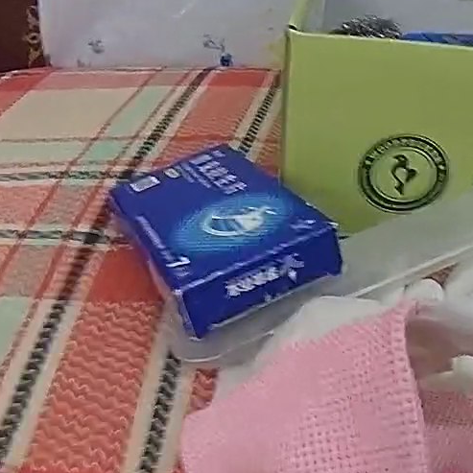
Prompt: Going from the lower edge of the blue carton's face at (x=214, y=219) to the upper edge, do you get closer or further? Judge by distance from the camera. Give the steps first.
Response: Normal (right, down, forward): (-0.23, -0.87, -0.45)
Result: further

